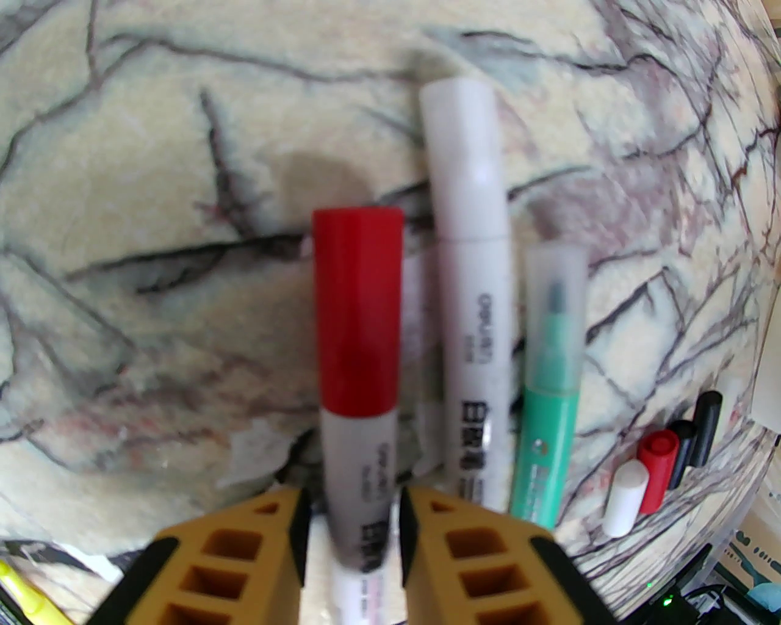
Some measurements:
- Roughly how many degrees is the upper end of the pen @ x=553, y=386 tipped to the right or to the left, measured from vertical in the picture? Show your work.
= Ends: upper x=556, y=242; lower x=531, y=527
Result: right by 5°
